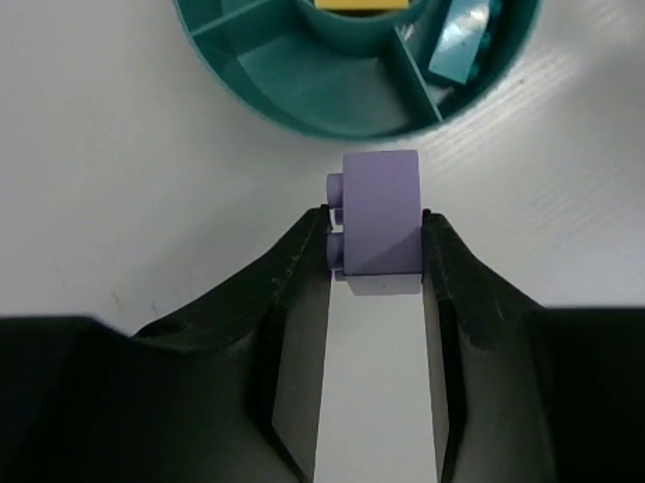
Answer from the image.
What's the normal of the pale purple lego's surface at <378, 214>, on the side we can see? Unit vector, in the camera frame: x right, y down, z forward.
x=-0.13, y=-0.04, z=-0.99
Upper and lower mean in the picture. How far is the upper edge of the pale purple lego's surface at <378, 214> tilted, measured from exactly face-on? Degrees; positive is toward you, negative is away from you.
-5
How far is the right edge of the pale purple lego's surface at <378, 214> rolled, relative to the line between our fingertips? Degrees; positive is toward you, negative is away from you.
-1
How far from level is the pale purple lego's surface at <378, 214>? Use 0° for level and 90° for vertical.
13°
